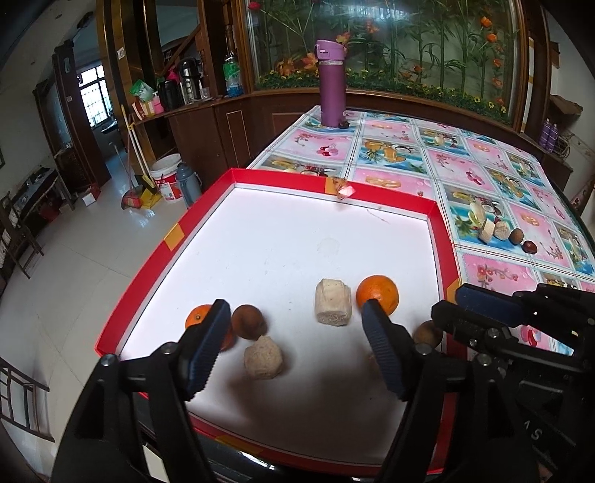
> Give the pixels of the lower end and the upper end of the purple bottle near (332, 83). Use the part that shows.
(333, 127) and (329, 39)
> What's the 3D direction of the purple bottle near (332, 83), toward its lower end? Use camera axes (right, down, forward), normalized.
[0.07, 0.70, 0.71]
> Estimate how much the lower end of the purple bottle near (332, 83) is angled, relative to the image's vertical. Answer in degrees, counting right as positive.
2
